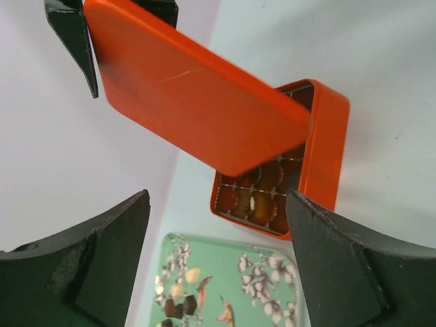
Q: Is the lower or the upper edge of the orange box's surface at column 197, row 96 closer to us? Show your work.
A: Normal (right, down, forward): [-0.36, 0.86, -0.37]
Result: The upper edge
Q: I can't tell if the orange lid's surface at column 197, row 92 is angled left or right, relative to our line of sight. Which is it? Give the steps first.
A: Normal (right, down, forward): [-0.36, 0.86, -0.37]
Result: Left
